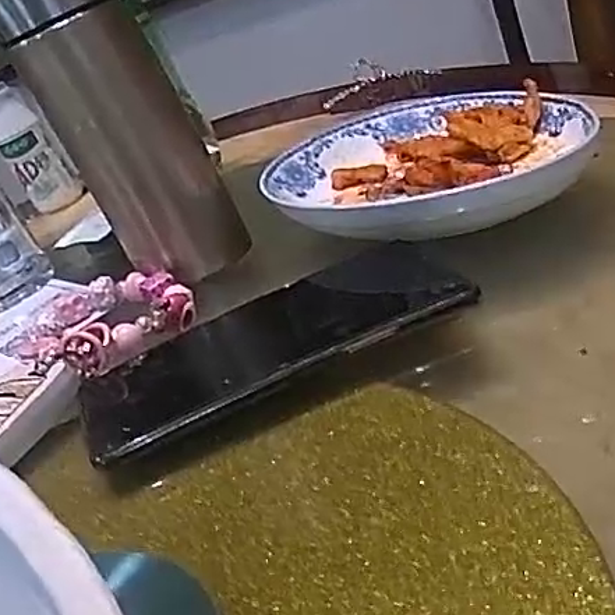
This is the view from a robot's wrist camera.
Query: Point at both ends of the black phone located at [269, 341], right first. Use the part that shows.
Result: [462, 257] and [79, 438]
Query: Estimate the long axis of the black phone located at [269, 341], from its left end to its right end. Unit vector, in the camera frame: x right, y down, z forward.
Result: (0.88, -0.43, 0.21)
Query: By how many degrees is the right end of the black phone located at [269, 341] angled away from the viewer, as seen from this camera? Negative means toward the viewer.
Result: 9
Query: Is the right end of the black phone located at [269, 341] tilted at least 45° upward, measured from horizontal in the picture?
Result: No
